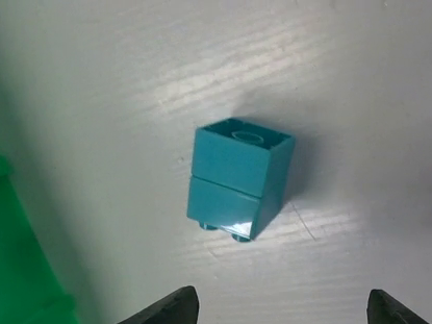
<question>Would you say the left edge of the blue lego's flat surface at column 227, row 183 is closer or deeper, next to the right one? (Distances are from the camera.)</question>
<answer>Deeper.</answer>
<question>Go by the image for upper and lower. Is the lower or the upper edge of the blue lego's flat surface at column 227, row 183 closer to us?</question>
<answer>Upper.</answer>
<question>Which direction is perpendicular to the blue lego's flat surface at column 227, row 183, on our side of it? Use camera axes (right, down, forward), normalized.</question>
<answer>x=-0.45, y=0.20, z=-0.87</answer>
